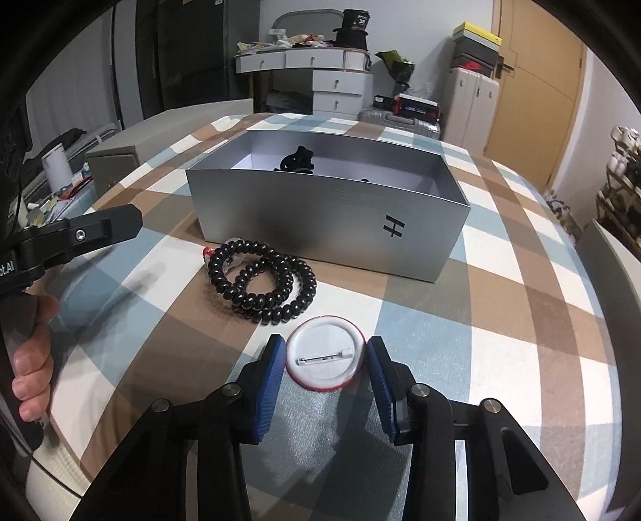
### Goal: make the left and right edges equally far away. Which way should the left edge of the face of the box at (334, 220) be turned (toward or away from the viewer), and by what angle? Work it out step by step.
Normal (right, down, forward): (-0.22, 0.66, -0.71)
Result: turn it 12° toward the viewer

